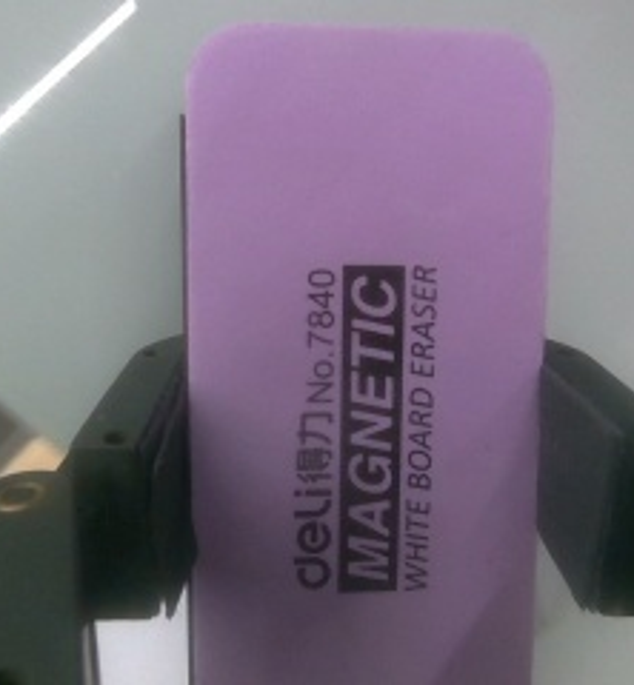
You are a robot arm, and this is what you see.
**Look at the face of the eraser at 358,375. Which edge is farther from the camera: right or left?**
the right edge

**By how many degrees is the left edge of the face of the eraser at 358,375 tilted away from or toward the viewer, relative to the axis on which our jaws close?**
3 deg toward the viewer

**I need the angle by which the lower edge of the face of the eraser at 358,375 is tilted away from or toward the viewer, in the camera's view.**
7 deg away from the viewer

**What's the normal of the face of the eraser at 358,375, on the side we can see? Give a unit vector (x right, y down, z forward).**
(0.09, 0.08, -0.99)

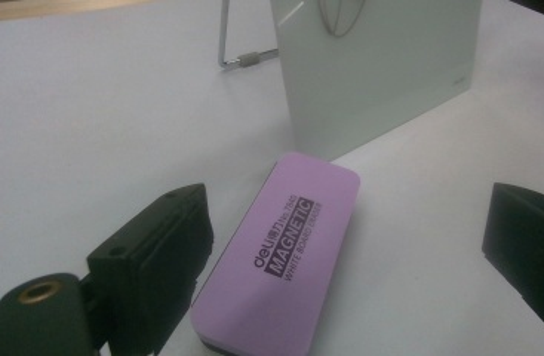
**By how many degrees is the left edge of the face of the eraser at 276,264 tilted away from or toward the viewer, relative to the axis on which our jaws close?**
8 deg toward the viewer

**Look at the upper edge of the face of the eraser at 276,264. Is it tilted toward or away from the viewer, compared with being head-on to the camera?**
away from the viewer

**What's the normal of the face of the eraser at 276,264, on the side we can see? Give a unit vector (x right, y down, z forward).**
(0.04, -0.66, -0.75)

